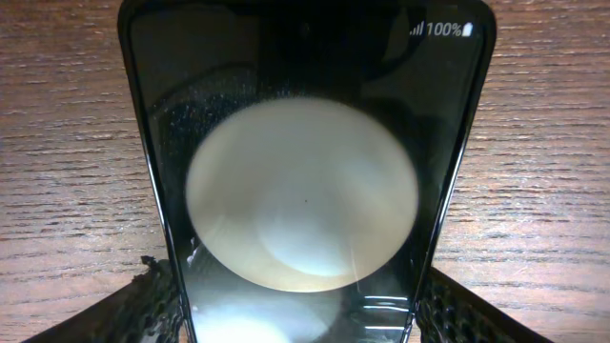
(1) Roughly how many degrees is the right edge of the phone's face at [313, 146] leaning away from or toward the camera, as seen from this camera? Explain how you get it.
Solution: Normal (right, down, forward): [0.00, 0.41, -0.91]
Result: away from the camera by 1 deg
